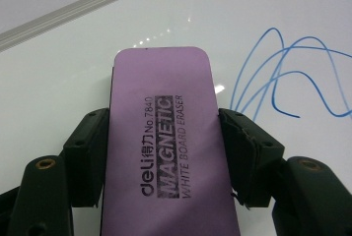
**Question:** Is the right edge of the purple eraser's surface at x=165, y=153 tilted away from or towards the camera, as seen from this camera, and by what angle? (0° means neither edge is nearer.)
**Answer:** 4 deg away from the camera.

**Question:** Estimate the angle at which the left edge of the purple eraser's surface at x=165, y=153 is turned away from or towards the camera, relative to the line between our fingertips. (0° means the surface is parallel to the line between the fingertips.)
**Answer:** 1 deg away from the camera.

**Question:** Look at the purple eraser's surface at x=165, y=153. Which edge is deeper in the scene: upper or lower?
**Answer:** The upper edge.

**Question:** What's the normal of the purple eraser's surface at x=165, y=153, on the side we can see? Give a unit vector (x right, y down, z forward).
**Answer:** x=0.12, y=-0.40, z=-0.91

